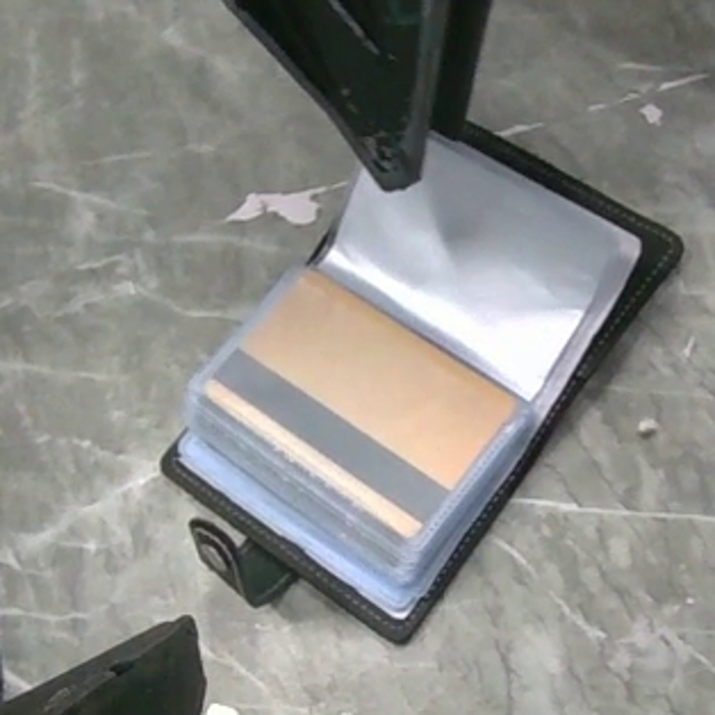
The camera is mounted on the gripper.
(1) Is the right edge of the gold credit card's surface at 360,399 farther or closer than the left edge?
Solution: closer
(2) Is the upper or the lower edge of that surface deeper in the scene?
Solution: upper
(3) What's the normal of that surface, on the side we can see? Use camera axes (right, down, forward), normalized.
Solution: x=-0.21, y=-0.46, z=-0.86
